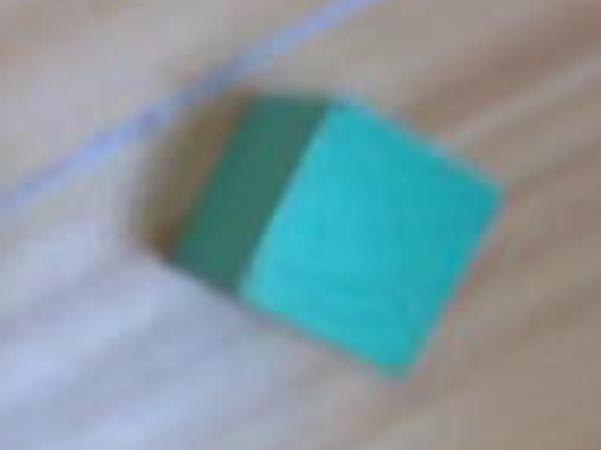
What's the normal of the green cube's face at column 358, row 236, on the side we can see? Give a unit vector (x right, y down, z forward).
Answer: (0.37, 0.10, -0.92)
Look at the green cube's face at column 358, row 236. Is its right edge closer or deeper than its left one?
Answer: Deeper
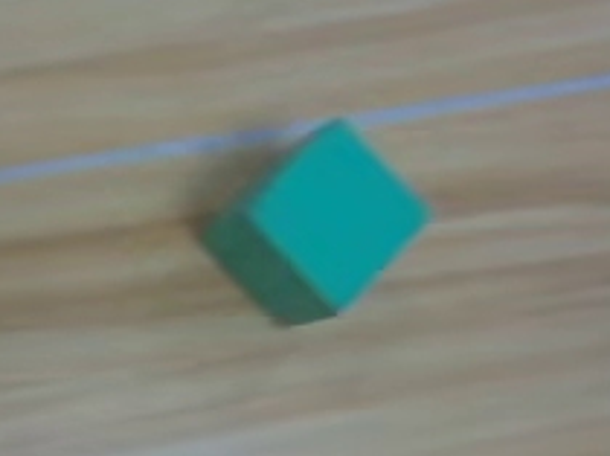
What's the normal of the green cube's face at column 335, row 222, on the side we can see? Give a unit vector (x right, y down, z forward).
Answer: (0.38, -0.20, -0.90)
